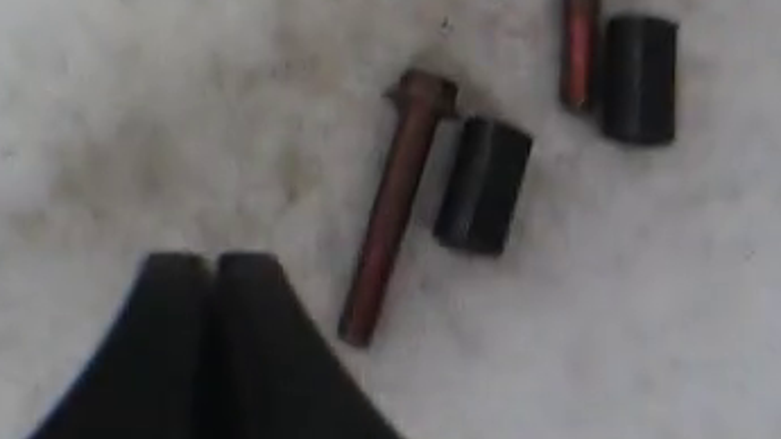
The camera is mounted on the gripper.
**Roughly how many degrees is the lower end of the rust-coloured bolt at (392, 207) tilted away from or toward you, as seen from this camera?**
6 deg toward me

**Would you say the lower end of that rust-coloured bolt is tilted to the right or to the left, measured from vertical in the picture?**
to the left

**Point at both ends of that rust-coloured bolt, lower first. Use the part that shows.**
(352, 345) and (430, 73)

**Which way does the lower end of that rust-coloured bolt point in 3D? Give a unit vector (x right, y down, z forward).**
(-0.29, 0.95, -0.09)

